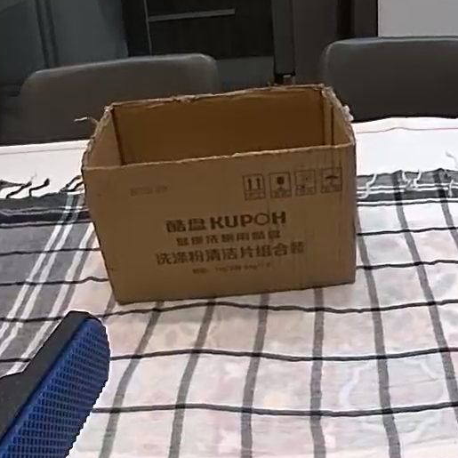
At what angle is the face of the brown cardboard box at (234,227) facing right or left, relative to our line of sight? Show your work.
Normal (right, down, forward): [0.00, 0.57, -0.82]
Result: 0°
